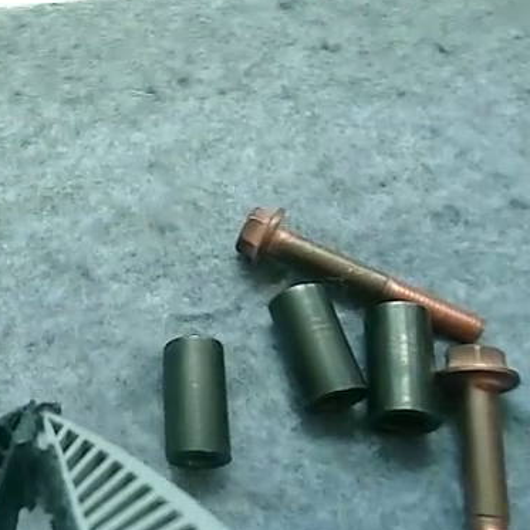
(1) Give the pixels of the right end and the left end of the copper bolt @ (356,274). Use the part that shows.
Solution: (483,329) and (243,226)
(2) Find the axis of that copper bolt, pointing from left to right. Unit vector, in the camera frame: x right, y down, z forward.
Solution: (0.91, 0.42, 0.00)
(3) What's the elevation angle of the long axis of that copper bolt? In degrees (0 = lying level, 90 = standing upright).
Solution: 6 degrees
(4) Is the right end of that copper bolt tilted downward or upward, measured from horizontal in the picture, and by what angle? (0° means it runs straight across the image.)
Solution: downward by 23 degrees
